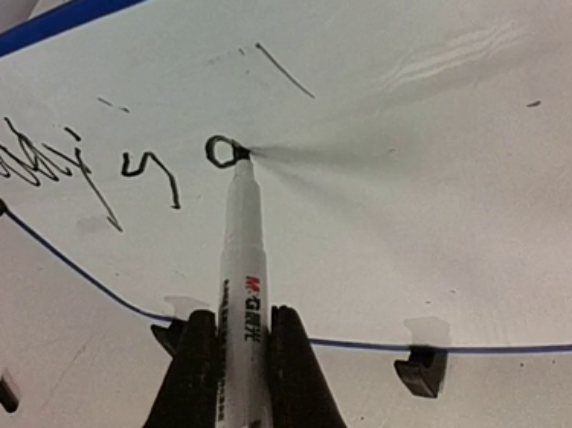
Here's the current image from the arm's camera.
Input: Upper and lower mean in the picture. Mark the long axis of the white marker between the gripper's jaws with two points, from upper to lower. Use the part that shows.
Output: [246, 150] and [240, 427]
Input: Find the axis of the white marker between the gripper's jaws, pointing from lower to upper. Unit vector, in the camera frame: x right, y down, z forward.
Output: (-0.05, -0.63, 0.77)
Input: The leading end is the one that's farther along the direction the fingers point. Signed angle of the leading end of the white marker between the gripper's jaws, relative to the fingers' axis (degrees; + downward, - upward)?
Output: 4
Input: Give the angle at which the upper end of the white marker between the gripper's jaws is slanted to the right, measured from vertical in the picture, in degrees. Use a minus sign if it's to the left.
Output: 1
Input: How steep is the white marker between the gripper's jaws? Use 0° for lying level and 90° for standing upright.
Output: 24°
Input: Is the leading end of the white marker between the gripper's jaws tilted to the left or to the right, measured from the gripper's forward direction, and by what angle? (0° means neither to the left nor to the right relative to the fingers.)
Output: to the right by 1°
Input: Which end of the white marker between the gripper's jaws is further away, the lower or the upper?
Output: the upper end
